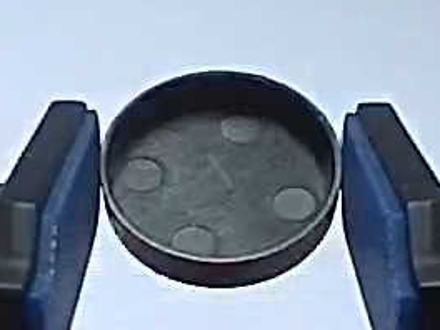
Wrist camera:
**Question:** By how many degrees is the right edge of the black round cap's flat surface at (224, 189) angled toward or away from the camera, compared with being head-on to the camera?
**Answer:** Away from the camera by 1 degree.

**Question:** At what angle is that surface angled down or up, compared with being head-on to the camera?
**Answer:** Up by 36 degrees.

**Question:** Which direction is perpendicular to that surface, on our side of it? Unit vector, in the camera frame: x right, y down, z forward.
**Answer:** x=0.02, y=-0.61, z=-0.79

